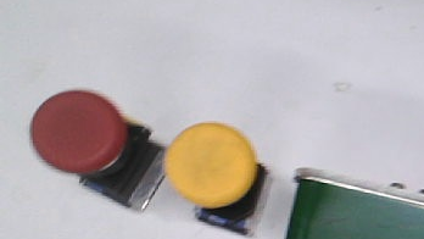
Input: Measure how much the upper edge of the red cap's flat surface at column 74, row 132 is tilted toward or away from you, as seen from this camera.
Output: away by 21°
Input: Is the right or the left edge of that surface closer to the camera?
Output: right
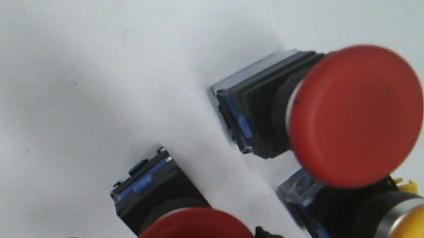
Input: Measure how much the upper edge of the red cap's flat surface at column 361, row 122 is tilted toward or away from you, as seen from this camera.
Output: toward by 9°
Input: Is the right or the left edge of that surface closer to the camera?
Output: left
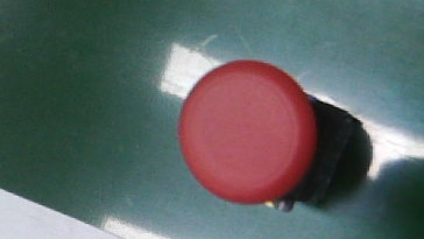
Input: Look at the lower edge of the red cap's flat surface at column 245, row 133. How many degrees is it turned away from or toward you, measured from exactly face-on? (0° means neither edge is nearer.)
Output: toward by 3°
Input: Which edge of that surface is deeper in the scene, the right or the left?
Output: left
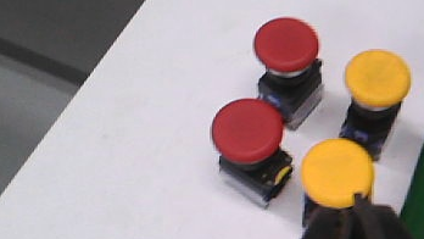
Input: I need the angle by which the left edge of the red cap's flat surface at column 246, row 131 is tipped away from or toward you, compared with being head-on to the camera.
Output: away by 8°
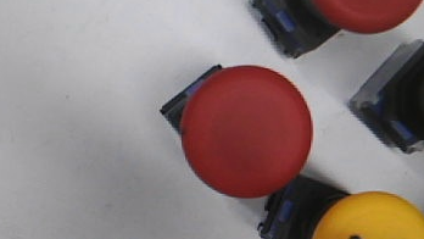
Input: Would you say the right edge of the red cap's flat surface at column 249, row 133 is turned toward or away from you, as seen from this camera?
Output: away
